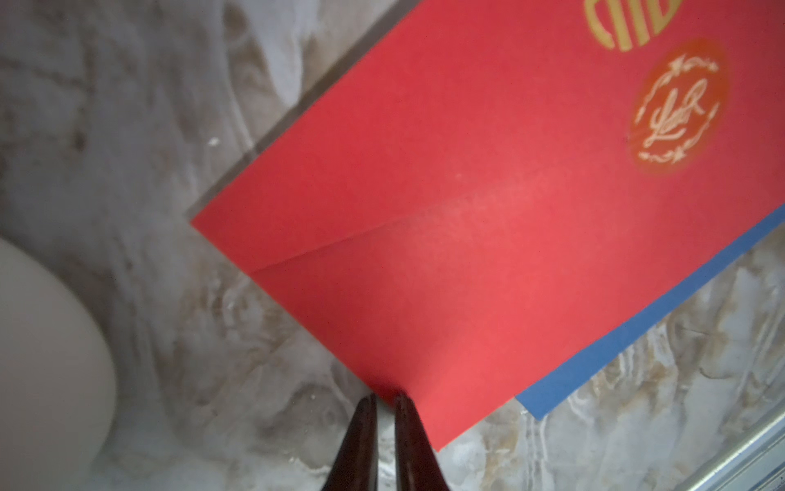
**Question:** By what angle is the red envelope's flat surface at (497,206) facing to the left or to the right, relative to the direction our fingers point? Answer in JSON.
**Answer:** {"direction": "right", "degrees": 10}

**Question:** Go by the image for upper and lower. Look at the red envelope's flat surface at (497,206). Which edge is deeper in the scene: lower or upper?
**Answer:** Lower

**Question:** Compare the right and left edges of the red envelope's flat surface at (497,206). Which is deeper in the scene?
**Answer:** Right

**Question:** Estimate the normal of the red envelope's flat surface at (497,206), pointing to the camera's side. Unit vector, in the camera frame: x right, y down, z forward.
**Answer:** x=0.18, y=0.30, z=-0.94

